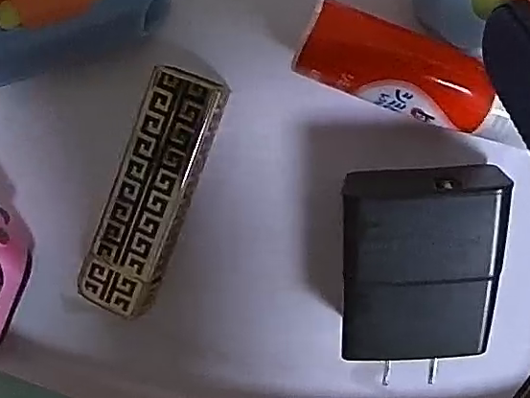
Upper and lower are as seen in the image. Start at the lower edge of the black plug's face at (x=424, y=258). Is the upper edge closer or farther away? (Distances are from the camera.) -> closer
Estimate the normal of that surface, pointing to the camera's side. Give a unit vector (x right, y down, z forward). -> (-0.23, 0.25, -0.94)
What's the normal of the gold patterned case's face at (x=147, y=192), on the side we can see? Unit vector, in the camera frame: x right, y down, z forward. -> (-0.18, 0.20, -0.96)
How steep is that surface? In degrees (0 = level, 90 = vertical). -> 1 degree
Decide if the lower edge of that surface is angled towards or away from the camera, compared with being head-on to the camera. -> away from the camera
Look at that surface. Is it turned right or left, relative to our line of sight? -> left
